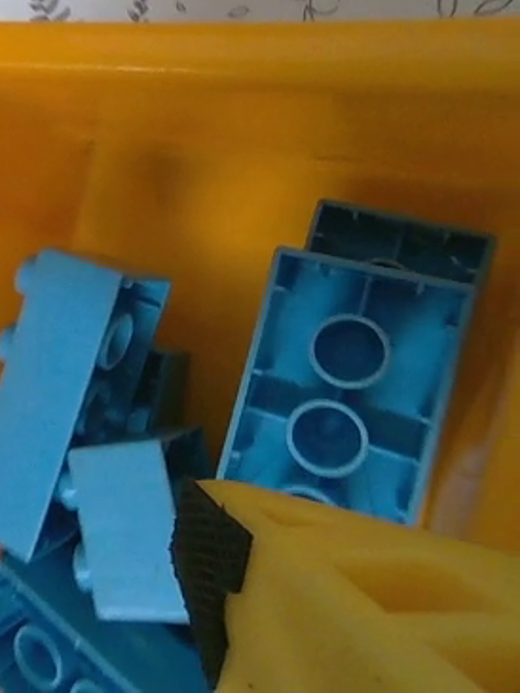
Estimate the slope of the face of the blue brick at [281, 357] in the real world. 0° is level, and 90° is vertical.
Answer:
4 degrees
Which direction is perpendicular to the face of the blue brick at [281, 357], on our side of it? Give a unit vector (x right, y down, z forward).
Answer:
(-0.16, -0.05, -0.99)
